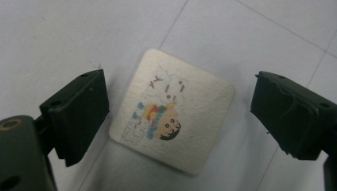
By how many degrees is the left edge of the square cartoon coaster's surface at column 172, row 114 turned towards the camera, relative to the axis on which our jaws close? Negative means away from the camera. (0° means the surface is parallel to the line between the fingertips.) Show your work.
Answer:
Normal (right, down, forward): [0.05, -0.01, -1.00]
Line between the fingertips: [1.00, 0.00, 0.00]
Result: 3
